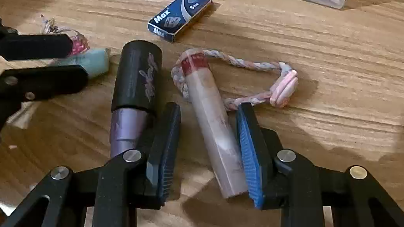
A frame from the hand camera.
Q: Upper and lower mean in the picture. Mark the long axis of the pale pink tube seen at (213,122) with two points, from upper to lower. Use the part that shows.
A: (189,49) and (237,194)
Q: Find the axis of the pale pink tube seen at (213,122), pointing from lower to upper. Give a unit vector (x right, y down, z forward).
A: [-0.27, -0.89, 0.36]
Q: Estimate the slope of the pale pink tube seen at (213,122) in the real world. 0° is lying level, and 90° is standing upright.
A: 5 degrees
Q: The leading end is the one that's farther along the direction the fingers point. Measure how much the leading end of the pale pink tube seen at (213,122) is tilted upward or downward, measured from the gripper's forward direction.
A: up by 38 degrees
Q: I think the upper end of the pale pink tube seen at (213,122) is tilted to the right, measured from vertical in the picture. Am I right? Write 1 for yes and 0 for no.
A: 0
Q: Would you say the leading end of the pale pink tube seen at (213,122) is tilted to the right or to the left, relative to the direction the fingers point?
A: left
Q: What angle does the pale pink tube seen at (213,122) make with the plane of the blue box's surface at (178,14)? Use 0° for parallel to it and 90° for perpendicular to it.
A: 5 degrees
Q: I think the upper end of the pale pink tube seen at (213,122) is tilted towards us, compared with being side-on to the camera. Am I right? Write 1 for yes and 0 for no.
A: 0
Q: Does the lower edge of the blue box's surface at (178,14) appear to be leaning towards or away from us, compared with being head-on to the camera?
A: towards
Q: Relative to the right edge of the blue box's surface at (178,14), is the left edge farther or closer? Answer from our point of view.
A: farther
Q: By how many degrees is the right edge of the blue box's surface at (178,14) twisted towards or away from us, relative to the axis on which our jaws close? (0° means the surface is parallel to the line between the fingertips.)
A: towards by 5 degrees
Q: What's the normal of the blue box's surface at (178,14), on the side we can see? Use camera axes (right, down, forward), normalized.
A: [-0.09, -0.44, -0.89]
